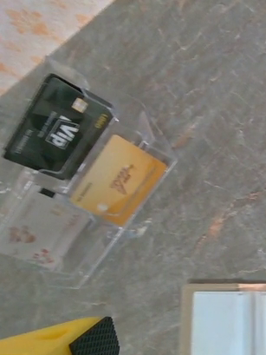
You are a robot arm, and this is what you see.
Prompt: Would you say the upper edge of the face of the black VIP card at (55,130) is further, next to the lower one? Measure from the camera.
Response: nope

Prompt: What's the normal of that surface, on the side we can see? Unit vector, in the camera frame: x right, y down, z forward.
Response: (-0.08, 0.48, -0.87)

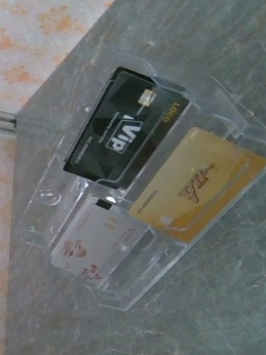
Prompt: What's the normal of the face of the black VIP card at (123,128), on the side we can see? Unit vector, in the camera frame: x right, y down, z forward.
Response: (-0.03, 0.50, -0.87)

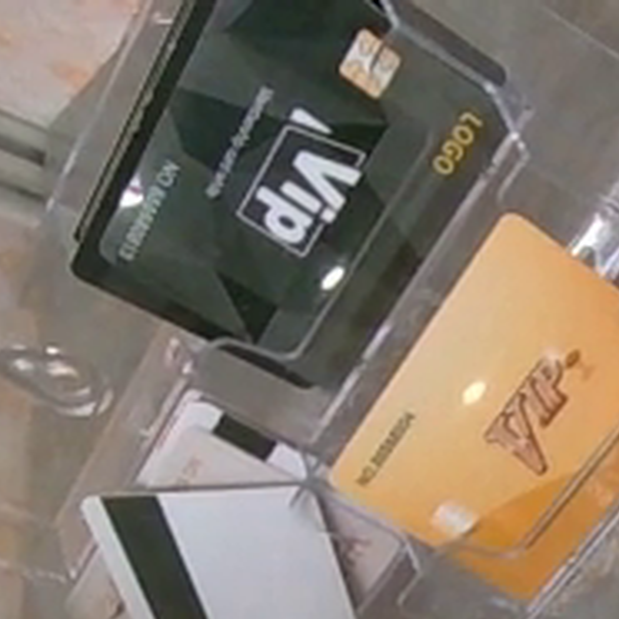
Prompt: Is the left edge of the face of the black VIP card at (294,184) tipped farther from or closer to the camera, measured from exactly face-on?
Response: farther

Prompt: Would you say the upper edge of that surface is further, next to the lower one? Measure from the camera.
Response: nope

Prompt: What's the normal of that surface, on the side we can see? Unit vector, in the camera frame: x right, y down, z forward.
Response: (-0.24, 0.40, -0.89)

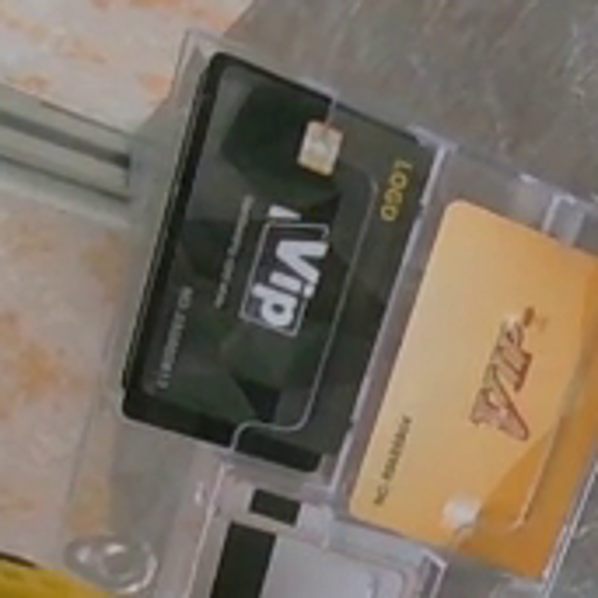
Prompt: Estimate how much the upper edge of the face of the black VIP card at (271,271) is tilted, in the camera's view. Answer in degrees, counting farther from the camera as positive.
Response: -4

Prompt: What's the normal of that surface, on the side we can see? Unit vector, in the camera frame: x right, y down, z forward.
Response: (-0.07, 0.08, -0.99)

